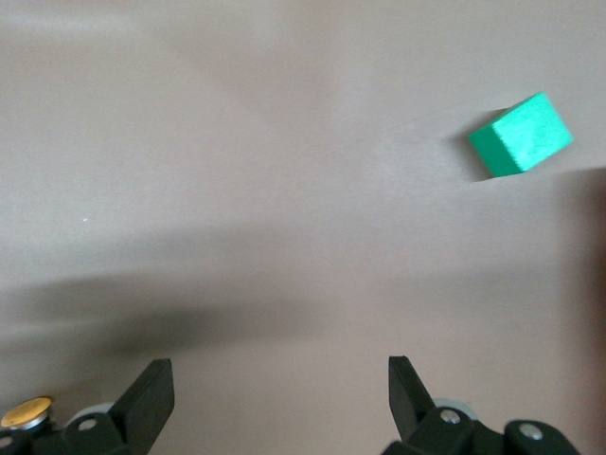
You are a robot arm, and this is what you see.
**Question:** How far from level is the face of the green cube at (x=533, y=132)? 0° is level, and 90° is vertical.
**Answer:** 2°.

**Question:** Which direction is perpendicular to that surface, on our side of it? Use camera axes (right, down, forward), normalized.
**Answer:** (-0.04, 0.04, -1.00)

